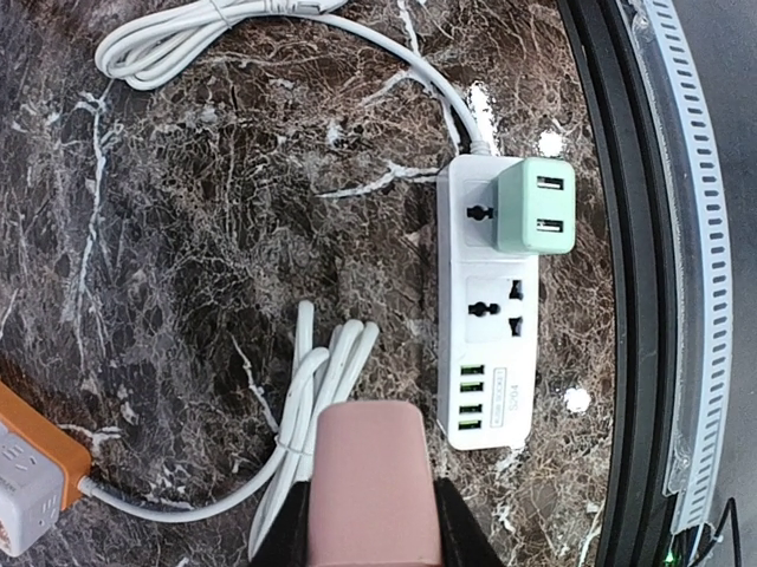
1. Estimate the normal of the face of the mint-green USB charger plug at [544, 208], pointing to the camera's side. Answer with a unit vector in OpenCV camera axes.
x=0.03, y=0.06, z=-1.00
